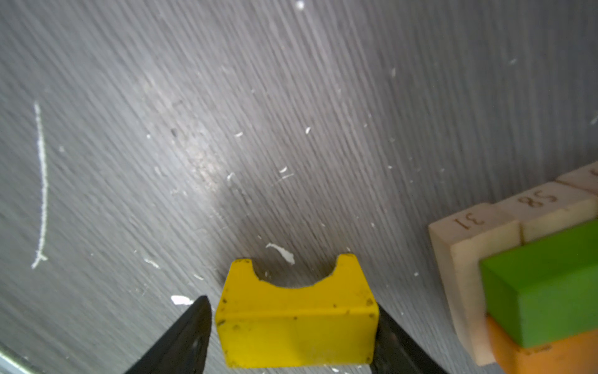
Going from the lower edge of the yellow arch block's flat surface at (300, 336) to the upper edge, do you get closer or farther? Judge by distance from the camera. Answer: closer
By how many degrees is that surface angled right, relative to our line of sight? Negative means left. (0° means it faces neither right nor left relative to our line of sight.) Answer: 3
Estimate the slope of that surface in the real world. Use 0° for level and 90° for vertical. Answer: 3°
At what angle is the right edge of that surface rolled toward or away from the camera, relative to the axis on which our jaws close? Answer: 2° toward
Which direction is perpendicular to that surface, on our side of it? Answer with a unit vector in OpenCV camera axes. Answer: [0.04, 0.32, -0.95]
